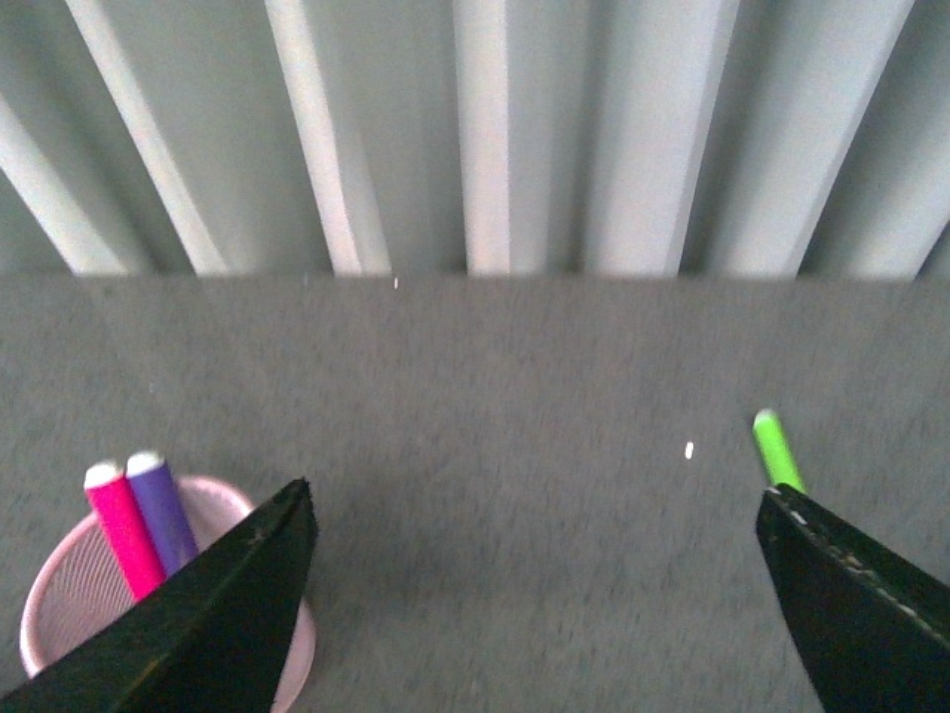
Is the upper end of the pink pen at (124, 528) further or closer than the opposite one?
closer

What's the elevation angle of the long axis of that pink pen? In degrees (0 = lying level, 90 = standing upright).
57 degrees

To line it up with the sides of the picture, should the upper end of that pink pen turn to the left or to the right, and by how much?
turn it 23 degrees right

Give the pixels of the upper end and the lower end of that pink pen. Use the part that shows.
(97, 463) and (152, 593)

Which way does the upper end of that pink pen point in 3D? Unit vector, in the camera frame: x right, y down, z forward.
x=-0.22, y=-0.95, z=-0.24

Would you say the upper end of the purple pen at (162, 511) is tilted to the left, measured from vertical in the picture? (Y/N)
Y

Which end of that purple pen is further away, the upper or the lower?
lower

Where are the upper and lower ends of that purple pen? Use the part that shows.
(141, 451) and (183, 570)

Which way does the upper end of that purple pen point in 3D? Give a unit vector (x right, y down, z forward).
x=-0.18, y=-0.95, z=-0.24

